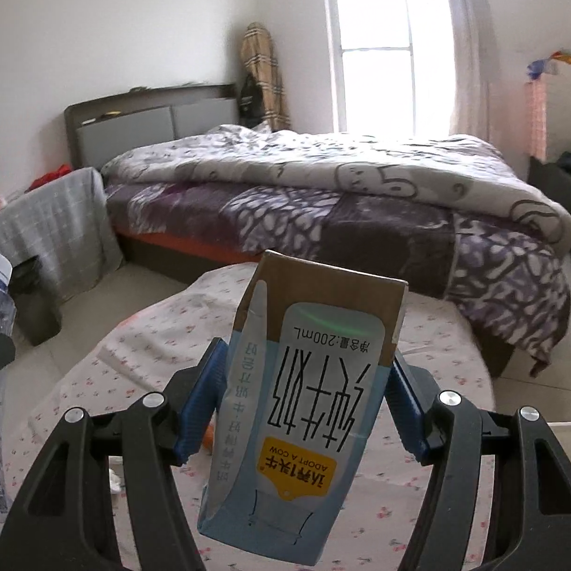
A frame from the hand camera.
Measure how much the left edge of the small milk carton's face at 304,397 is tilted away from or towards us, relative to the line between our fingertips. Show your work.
Normal (right, down, forward): x=-0.19, y=-0.26, z=-0.95
Line between the fingertips: x=1.00, y=0.00, z=-0.05
Result: 8 deg away from us.
